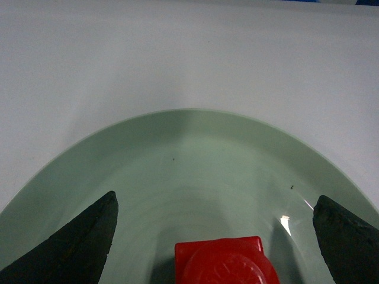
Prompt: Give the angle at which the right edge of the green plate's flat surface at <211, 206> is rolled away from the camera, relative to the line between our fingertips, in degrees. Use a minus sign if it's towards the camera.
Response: 0

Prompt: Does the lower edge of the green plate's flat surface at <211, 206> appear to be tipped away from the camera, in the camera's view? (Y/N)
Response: N

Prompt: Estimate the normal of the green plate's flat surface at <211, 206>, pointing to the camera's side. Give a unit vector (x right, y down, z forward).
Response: [-0.02, -0.51, -0.86]

